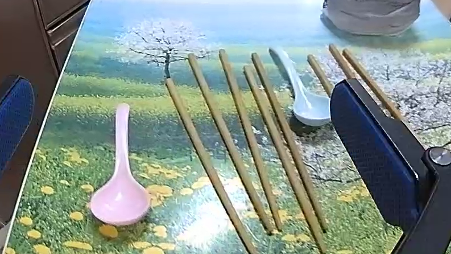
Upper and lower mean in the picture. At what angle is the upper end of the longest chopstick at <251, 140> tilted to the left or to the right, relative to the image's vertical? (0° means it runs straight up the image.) Left by 18 deg.
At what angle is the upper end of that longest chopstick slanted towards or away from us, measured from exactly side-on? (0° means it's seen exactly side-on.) Away by 33 deg.
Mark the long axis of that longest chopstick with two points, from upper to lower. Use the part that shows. <221, 49> and <280, 230>
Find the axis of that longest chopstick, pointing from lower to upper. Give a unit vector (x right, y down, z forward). x=-0.23, y=-0.80, z=0.55
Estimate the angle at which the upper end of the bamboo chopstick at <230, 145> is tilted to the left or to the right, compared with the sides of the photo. Left by 25 deg.
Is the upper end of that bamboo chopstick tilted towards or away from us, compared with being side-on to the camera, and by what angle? Away by 31 deg.
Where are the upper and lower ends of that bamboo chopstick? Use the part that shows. <189, 54> and <271, 233>
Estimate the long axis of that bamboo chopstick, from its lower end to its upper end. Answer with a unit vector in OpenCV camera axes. x=-0.35, y=-0.78, z=0.52
